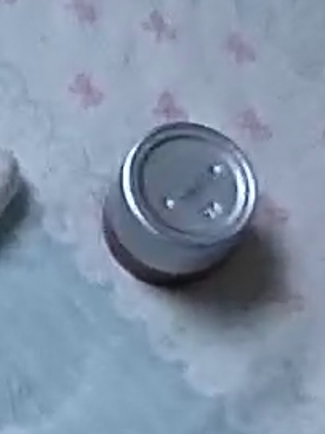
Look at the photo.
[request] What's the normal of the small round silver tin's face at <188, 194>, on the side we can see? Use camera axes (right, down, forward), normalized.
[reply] x=0.22, y=-0.40, z=-0.89
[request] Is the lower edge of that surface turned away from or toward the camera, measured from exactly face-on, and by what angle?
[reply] 25 degrees toward
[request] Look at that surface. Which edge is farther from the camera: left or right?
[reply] right
